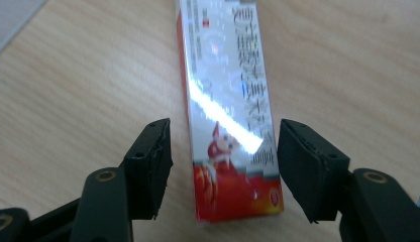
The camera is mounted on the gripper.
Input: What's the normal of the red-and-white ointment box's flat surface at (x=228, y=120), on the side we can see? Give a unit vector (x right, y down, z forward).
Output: [0.08, -0.15, -0.99]
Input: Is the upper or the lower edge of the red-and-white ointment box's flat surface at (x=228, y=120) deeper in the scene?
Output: The upper edge.
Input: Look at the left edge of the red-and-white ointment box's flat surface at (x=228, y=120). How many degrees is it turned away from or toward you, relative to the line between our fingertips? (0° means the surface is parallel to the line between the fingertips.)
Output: Toward me by 3 deg.
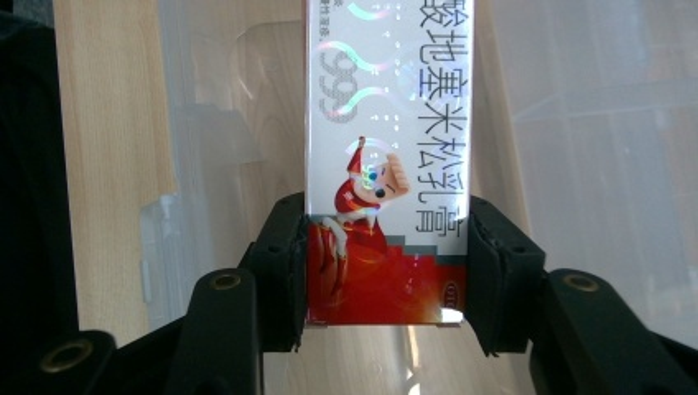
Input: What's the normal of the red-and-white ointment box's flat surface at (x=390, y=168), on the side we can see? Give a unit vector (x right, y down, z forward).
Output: [-0.01, 0.05, -1.00]
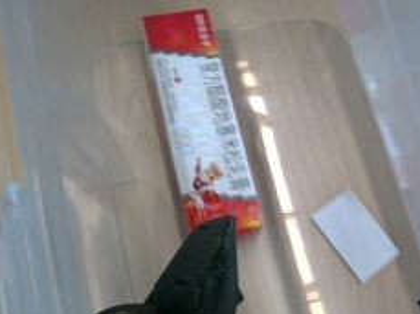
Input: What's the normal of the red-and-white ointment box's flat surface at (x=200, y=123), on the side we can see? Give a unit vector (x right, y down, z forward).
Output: [-0.07, -0.37, -0.92]
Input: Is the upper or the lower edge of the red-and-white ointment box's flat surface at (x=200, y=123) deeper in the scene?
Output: The upper edge.
